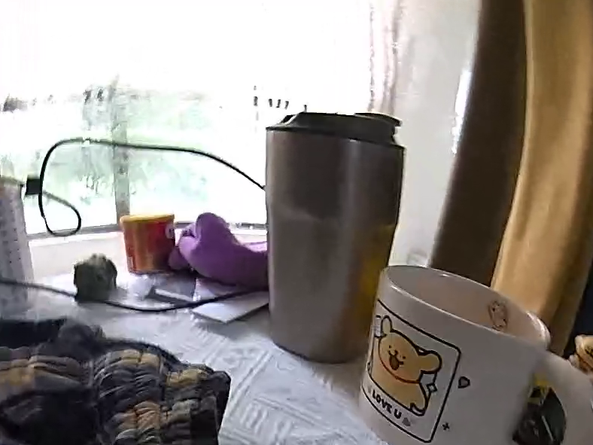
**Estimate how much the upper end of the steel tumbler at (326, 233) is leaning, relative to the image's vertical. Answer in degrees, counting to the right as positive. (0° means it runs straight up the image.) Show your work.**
Ends: upper (330, 107); lower (314, 361)
Result: 4

